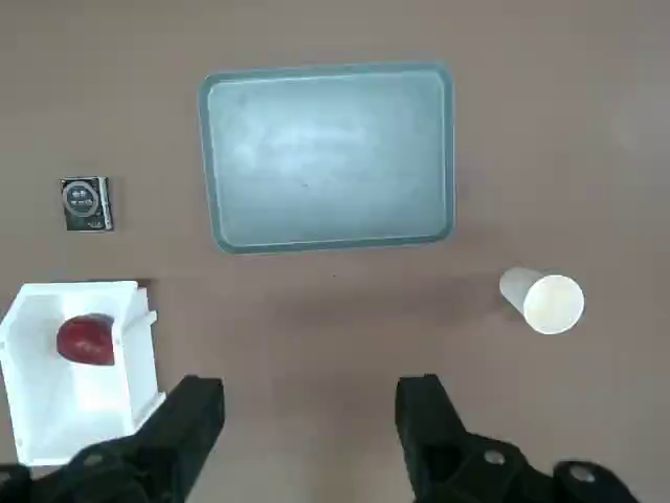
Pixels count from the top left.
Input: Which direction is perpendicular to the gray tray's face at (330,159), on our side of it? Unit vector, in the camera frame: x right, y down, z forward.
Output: (0.01, 0.17, -0.98)
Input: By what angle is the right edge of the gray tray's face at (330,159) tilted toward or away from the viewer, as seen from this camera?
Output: 0°.
